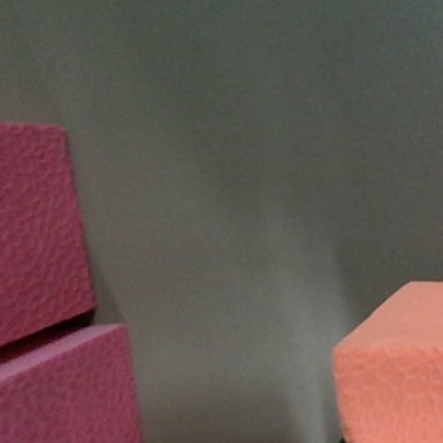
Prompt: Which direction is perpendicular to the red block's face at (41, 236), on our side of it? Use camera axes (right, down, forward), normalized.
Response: [0.91, -0.11, -0.40]

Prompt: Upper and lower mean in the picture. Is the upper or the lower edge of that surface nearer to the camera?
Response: Lower

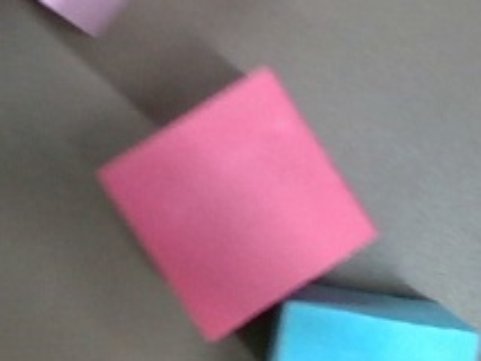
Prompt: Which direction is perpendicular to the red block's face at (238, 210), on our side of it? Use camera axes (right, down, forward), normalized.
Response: [-0.02, 0.03, -1.00]

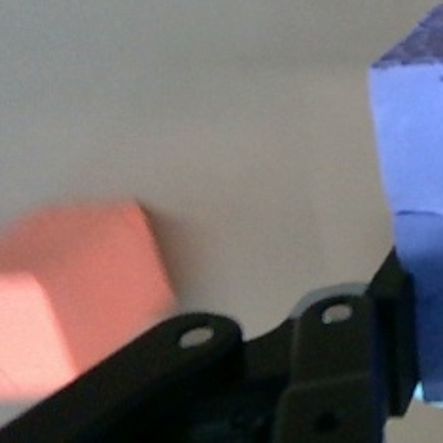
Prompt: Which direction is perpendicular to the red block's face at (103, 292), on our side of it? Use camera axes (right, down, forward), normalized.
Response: [0.80, 0.02, -0.59]

